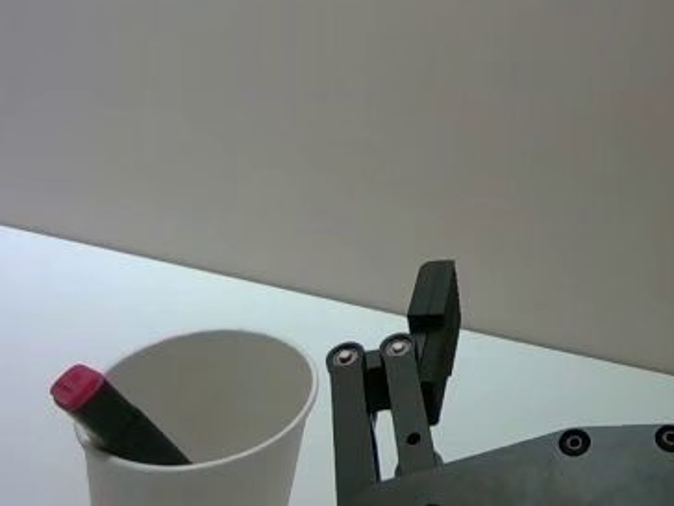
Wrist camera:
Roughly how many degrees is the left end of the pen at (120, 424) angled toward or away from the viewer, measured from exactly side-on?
toward the viewer by 44 degrees
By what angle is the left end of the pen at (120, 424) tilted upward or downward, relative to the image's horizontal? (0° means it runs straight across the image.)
upward by 39 degrees
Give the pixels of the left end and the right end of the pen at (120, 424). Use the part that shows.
(60, 376) and (178, 472)
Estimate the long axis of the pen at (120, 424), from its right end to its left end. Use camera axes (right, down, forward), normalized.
x=-0.39, y=-0.61, z=-0.69
